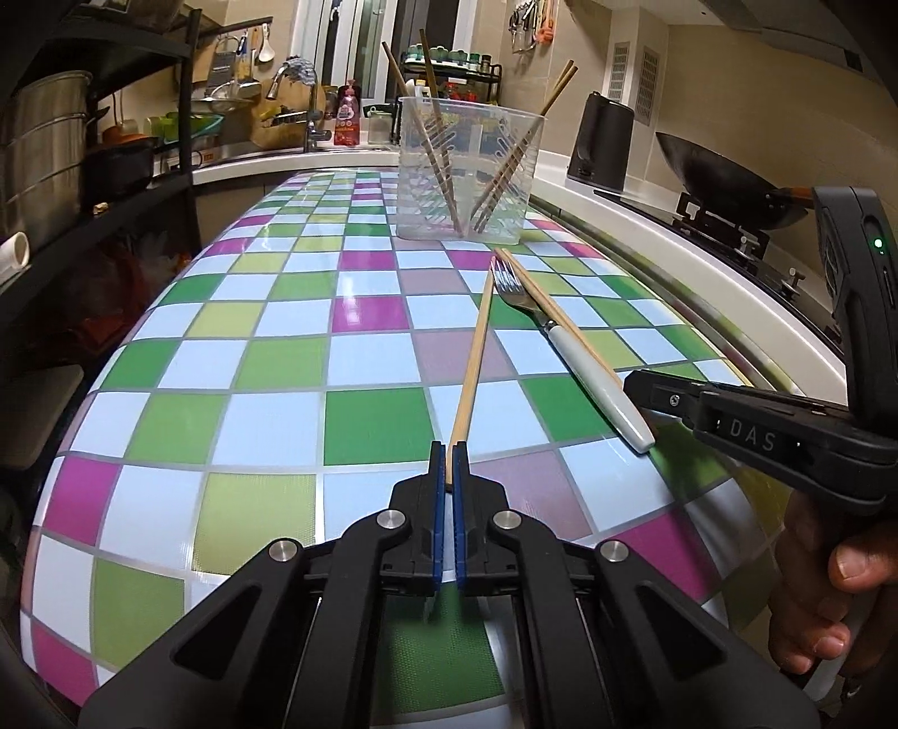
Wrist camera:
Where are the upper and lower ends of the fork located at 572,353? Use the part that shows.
487,264 and 650,448

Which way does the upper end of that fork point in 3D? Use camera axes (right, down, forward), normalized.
x=-0.25, y=-0.58, z=0.77

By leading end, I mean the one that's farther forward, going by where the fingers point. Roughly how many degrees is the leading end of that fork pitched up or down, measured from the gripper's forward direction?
Up by 22°.

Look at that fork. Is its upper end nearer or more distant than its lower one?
More distant.

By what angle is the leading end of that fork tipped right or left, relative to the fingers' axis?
Left by 15°.

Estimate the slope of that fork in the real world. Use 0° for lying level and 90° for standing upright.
3°.

